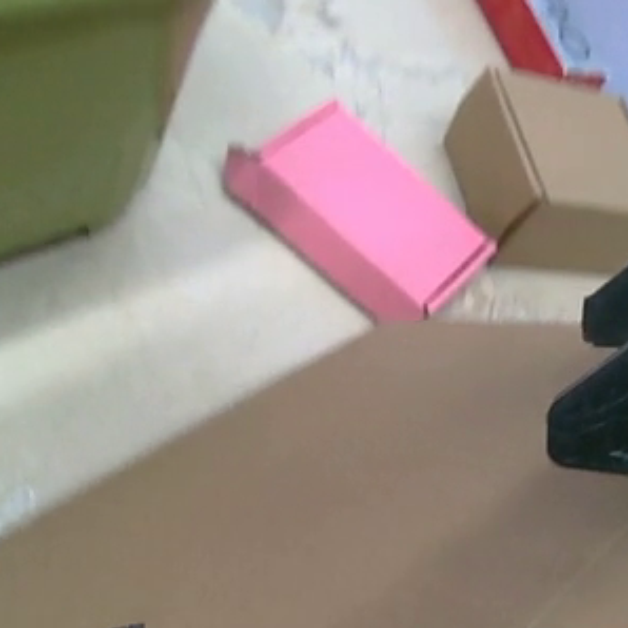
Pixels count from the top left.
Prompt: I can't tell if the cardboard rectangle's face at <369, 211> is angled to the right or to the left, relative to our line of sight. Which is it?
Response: right

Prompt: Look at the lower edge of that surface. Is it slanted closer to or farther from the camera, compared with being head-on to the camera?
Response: closer

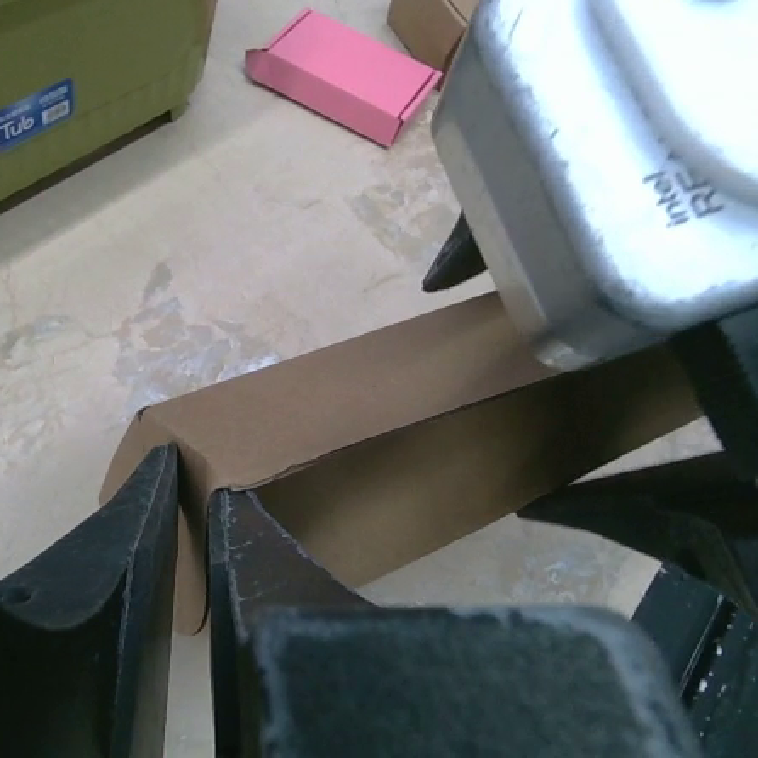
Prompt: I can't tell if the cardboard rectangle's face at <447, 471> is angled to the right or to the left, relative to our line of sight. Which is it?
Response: right

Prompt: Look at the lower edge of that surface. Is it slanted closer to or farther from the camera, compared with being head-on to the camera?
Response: farther

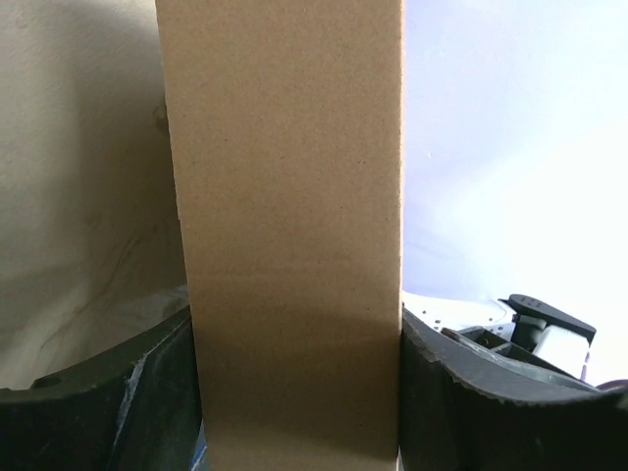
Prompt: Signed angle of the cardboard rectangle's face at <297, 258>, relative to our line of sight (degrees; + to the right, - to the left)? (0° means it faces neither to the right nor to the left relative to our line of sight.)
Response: -4

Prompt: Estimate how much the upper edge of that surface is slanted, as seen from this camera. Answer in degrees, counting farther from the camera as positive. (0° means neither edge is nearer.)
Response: -14

